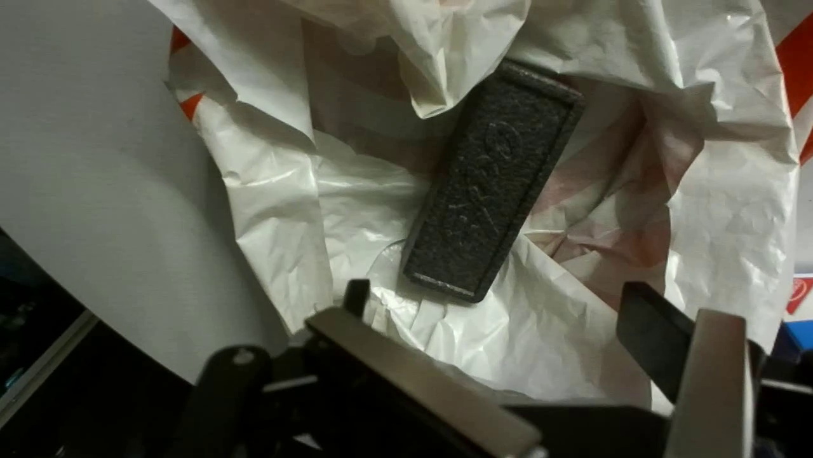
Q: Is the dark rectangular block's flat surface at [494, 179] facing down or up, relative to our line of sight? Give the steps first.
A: Normal (right, down, forward): [-0.12, 0.55, -0.83]
Result: Down
